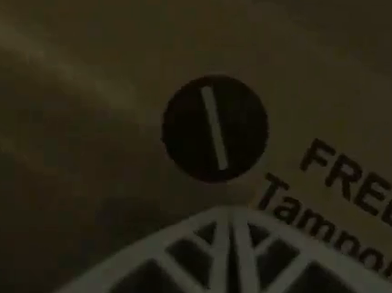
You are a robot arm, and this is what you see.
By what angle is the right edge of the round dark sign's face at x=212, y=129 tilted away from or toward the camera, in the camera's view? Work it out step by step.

Normal (right, down, forward): x=0.10, y=-0.08, z=-0.99
Result: away from the camera by 7 degrees

